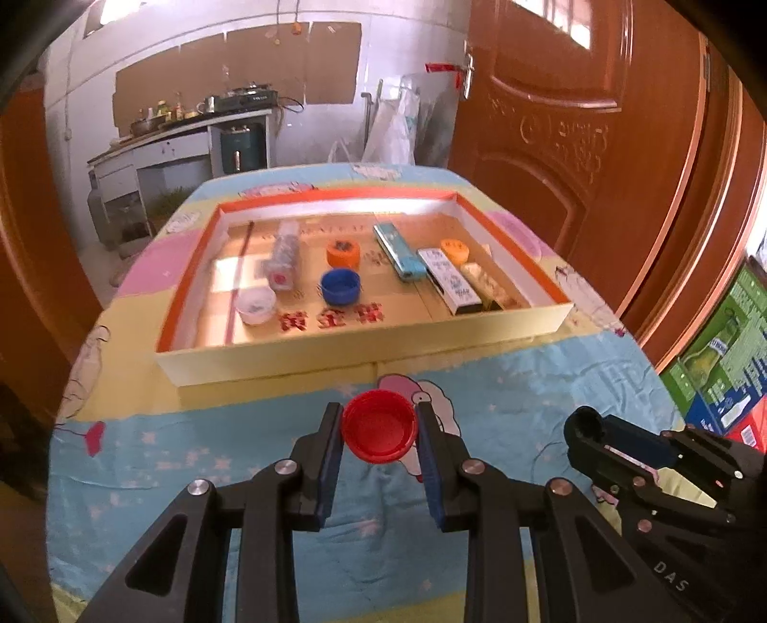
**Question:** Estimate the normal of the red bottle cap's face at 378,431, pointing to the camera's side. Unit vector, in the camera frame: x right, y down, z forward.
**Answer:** (0.00, -0.54, -0.84)

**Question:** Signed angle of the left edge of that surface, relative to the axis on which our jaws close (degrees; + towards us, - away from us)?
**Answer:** -1

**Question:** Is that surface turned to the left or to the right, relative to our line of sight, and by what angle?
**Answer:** to the left by 1°

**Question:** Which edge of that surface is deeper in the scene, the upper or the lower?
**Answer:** the upper edge

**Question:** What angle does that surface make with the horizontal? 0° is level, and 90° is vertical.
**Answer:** 15°

